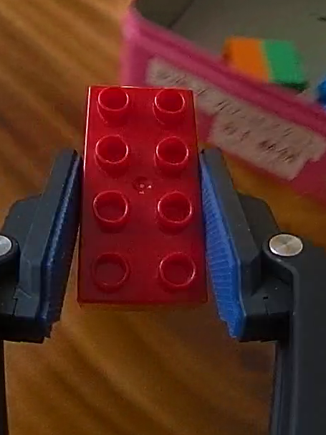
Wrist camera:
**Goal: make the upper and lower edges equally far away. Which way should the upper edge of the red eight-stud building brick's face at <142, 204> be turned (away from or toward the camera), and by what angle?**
Turn it toward the camera by 20°

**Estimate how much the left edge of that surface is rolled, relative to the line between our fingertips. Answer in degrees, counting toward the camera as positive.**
2

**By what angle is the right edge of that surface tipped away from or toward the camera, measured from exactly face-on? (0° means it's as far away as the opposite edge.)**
Away by 4°

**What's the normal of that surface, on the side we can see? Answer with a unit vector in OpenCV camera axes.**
(0.11, -0.31, -0.94)

